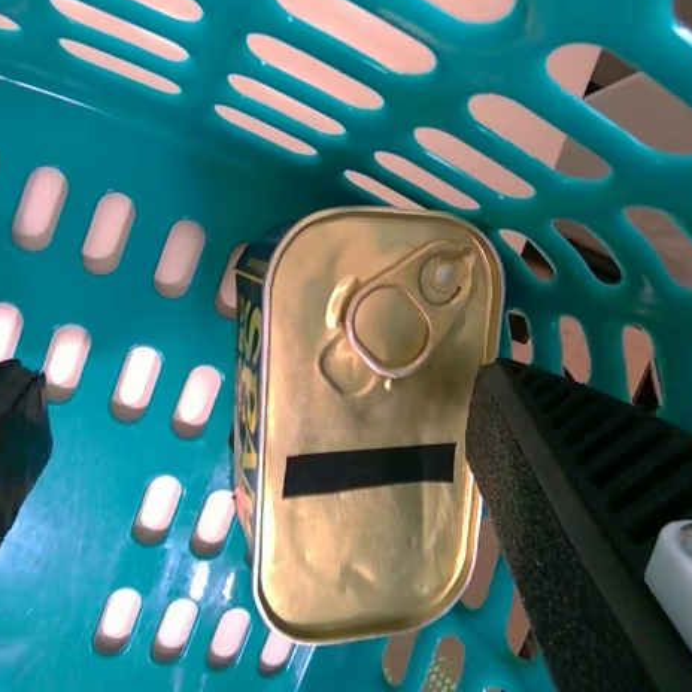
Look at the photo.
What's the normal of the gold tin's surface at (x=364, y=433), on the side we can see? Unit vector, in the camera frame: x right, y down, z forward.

[0.31, 0.19, -0.93]

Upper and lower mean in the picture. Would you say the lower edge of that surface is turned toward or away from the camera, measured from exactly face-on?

Away.

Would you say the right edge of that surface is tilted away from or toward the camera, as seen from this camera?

Away.

